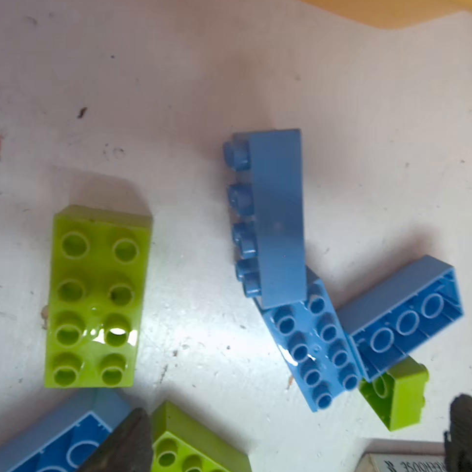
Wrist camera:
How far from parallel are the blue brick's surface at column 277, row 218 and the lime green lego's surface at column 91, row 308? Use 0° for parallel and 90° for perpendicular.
2 degrees
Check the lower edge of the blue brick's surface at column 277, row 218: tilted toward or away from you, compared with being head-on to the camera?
away
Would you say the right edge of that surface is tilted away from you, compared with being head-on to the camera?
yes
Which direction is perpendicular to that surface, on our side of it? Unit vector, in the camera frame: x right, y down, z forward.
x=0.19, y=0.26, z=-0.95
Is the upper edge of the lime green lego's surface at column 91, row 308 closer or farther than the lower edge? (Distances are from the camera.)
closer
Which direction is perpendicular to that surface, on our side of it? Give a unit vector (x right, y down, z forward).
x=0.22, y=0.26, z=-0.94
